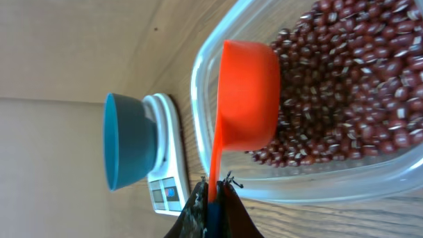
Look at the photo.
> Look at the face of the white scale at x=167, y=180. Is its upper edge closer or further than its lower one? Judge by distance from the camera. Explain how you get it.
Normal (right, down, forward): [-0.83, 0.10, -0.56]
Result: Closer
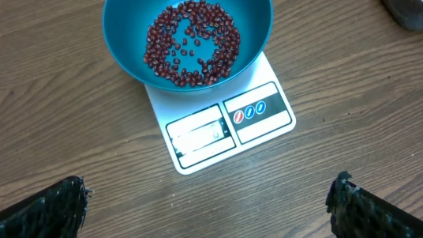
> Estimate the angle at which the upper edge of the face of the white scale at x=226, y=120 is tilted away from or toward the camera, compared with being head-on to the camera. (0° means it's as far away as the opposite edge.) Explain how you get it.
Normal (right, down, forward): [0.02, -0.11, -0.99]
Result: 6° away
